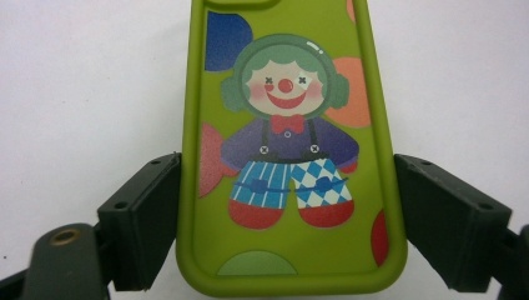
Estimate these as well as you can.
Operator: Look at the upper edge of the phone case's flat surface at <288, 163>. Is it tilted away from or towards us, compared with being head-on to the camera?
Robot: Away
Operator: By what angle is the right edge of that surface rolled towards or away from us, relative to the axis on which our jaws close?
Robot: 0°
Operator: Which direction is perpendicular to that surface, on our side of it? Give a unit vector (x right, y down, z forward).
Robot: x=0.00, y=-0.29, z=-0.96
